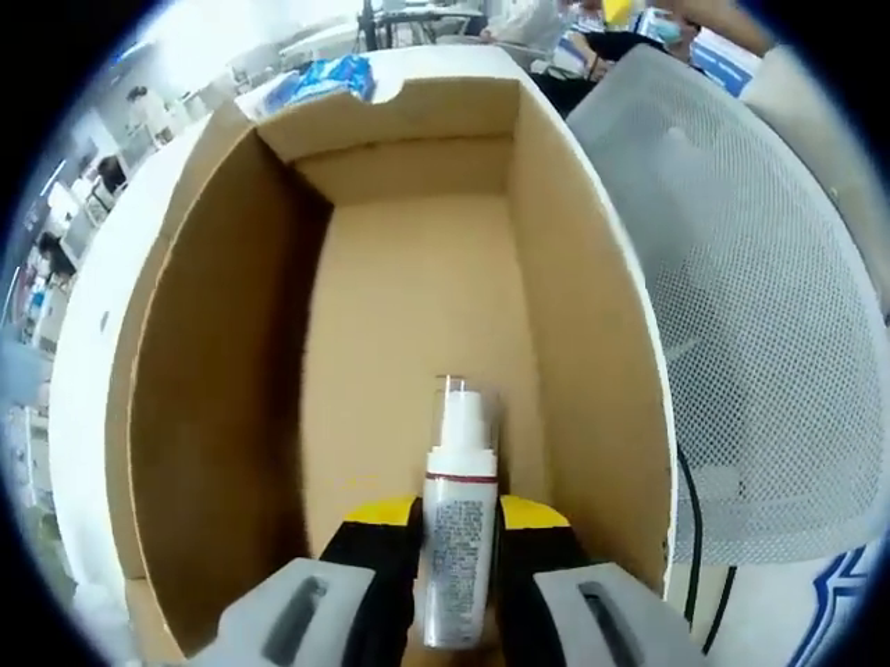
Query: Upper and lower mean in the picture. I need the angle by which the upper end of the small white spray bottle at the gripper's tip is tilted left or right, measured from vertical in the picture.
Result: 4° right
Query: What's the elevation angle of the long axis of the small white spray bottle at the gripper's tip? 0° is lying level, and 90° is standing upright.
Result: 7°
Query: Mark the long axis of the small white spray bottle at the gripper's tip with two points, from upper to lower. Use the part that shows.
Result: column 468, row 378 and column 451, row 649
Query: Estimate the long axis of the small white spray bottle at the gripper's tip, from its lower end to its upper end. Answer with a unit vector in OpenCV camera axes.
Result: x=0.08, y=-0.87, z=0.49
